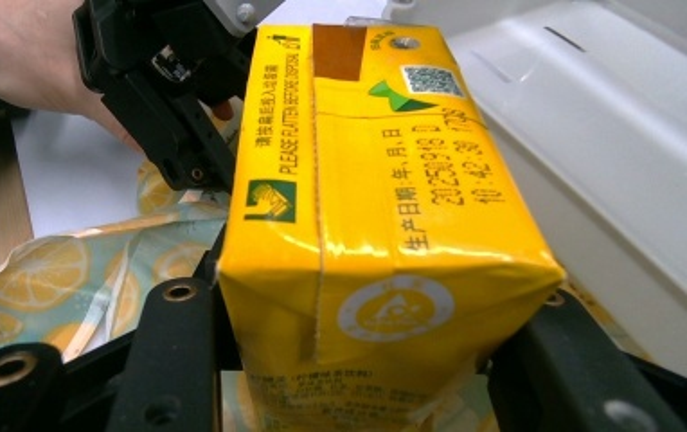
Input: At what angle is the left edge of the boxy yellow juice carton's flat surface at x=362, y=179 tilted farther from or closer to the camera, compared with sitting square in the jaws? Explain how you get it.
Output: Normal (right, down, forward): x=0.07, y=-0.62, z=-0.78
Line between the fingertips: x=0.99, y=0.01, z=0.10
Result: Farther from the camera by 1°.
